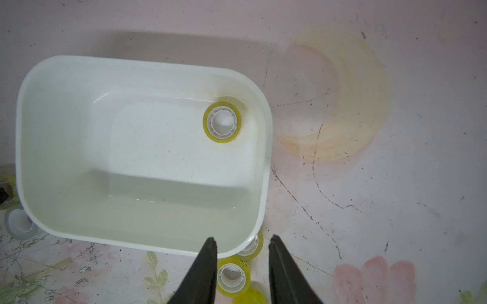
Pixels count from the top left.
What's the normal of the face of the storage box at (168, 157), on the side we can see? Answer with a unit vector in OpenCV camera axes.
[-0.04, 0.07, -1.00]
